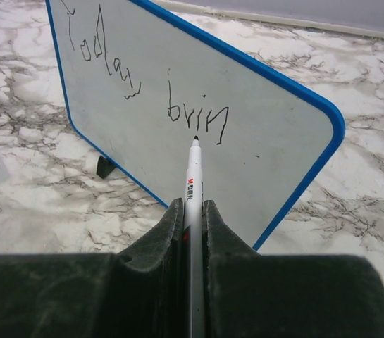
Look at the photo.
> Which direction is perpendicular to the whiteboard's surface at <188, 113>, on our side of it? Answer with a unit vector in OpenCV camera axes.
(-0.63, 0.50, -0.59)
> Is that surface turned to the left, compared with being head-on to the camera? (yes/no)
Yes.
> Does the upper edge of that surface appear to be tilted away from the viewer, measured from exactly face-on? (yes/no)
No.
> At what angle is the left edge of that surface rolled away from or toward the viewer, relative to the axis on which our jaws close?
37° away.
